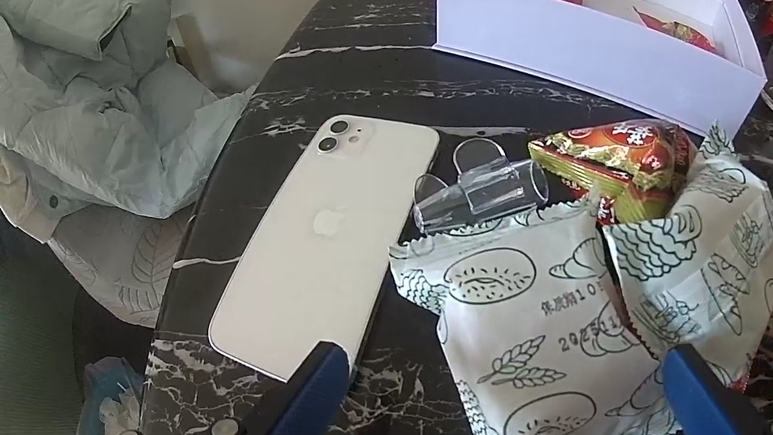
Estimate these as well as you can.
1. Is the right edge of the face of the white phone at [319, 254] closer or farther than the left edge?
closer
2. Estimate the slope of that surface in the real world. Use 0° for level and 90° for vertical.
1 degree
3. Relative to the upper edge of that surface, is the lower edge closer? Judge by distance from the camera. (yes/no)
yes
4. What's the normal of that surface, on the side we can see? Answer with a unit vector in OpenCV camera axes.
x=-0.15, y=-0.58, z=-0.80
